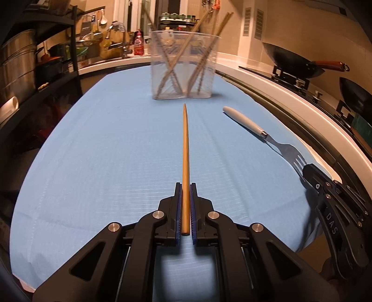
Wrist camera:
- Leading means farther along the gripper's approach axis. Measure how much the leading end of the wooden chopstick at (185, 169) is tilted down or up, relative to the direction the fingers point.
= 24 degrees up
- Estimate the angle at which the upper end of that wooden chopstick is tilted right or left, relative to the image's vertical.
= 0 degrees
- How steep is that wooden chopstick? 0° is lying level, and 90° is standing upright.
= 2 degrees
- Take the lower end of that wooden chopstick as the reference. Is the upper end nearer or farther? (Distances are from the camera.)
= farther
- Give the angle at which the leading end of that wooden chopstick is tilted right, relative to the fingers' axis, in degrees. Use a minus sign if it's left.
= 0
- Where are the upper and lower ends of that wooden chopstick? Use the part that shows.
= (185, 103) and (186, 235)
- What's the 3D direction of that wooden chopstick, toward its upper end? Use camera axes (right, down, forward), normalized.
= (0.00, -0.64, 0.77)
